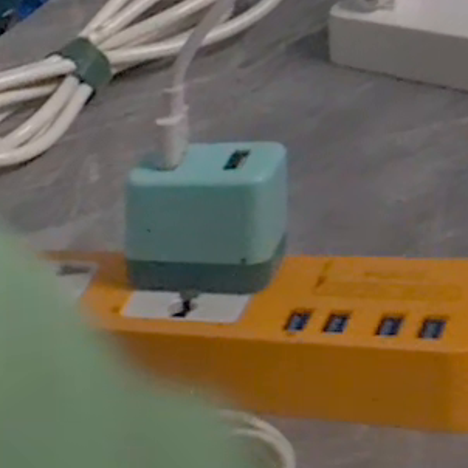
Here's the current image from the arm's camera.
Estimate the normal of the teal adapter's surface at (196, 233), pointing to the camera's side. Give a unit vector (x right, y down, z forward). [-0.25, 0.48, -0.84]
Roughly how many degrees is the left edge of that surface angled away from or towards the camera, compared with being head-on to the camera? 18 deg away from the camera
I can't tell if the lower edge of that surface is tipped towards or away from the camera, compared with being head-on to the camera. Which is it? away from the camera
